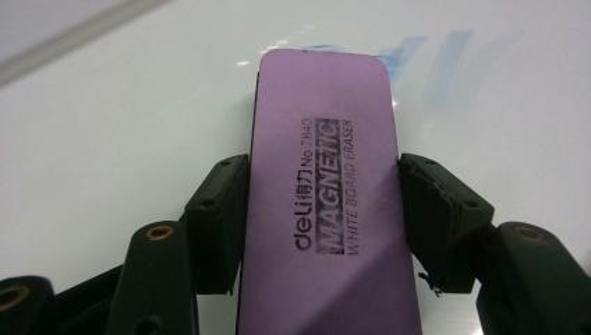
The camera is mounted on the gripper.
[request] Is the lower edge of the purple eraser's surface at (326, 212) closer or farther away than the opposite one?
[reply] Closer.
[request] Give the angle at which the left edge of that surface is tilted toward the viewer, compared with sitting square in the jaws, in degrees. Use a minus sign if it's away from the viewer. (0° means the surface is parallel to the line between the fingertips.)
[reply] 4
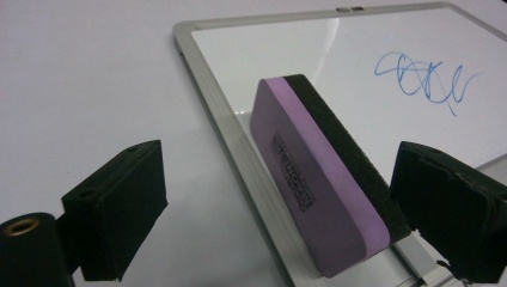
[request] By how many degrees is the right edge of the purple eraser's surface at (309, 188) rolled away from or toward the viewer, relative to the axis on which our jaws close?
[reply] Toward by 62 degrees.
